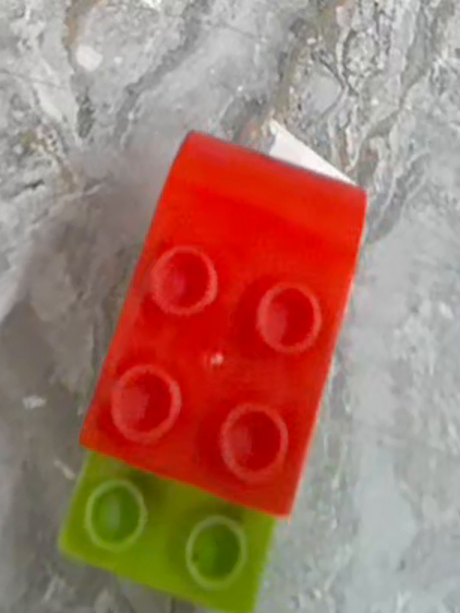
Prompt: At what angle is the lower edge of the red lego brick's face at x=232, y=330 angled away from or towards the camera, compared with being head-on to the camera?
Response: 5 degrees towards.

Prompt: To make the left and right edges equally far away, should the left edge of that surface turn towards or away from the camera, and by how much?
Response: Turn it 2 degrees away from the camera.

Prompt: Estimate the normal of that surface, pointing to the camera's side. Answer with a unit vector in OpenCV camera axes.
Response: (0.04, -0.10, -0.99)

